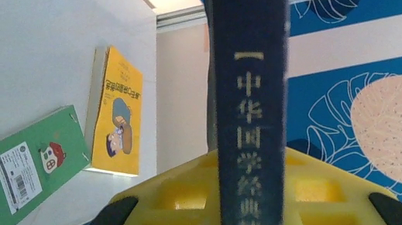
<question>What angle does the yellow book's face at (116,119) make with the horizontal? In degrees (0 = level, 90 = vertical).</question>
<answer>3°</answer>
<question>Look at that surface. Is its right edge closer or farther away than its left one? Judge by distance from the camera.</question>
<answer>farther away</answer>
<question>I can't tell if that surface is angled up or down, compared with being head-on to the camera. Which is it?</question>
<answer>up</answer>
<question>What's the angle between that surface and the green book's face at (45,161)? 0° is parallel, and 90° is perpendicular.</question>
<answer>3°</answer>
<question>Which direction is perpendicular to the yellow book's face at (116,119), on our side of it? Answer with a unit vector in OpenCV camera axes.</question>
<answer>(0.95, -0.12, -0.28)</answer>
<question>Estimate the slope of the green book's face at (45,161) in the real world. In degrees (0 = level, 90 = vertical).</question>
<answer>1°</answer>
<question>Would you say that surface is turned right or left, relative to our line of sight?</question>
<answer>right</answer>
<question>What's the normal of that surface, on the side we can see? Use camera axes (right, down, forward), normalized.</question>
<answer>(0.94, -0.15, -0.31)</answer>
